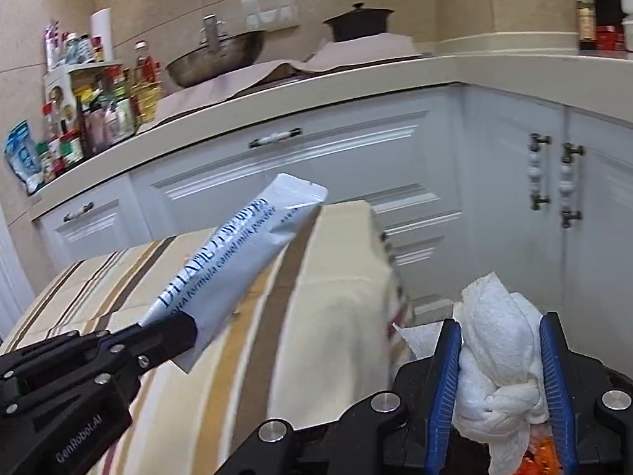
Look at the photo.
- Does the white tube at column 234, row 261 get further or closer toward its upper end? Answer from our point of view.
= Further.
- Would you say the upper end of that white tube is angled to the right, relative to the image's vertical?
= Yes.
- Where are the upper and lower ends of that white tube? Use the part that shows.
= column 312, row 174 and column 167, row 355
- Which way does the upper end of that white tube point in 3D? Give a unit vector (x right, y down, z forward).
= (0.55, -0.67, 0.50)
